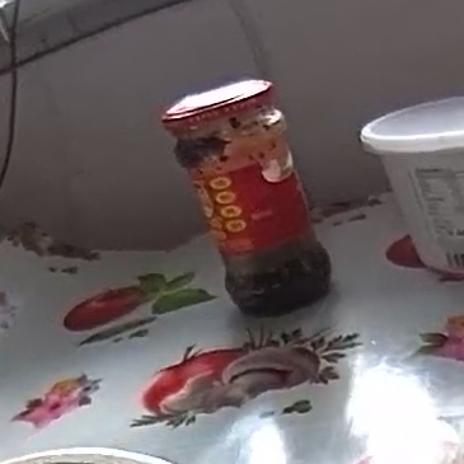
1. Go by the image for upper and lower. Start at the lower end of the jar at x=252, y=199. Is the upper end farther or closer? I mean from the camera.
closer
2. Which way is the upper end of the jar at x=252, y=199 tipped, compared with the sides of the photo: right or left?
left
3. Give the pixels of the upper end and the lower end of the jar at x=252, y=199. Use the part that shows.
x=214, y=88 and x=287, y=311
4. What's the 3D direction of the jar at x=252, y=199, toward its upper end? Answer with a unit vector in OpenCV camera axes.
x=-0.29, y=-0.91, z=-0.29
